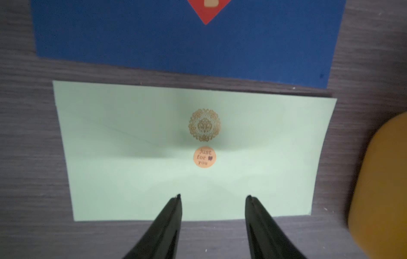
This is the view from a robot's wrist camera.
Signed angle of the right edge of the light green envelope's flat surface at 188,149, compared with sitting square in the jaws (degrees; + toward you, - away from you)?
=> -6
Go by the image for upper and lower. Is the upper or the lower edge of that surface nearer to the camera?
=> Upper.
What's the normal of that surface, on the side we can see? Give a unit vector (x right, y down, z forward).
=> x=0.06, y=0.24, z=-0.97
